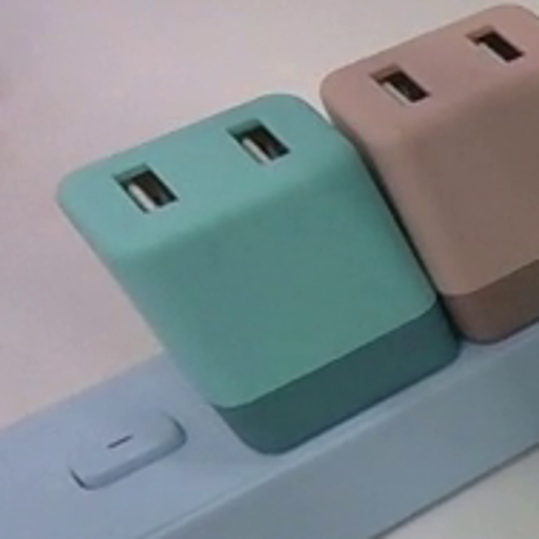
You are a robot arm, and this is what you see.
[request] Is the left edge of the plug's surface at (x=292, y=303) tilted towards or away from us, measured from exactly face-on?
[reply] towards
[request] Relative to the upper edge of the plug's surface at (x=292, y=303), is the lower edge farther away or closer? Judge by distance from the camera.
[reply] farther away
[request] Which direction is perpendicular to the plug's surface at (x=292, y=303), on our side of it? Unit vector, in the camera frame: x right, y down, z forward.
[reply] x=0.35, y=0.43, z=-0.84
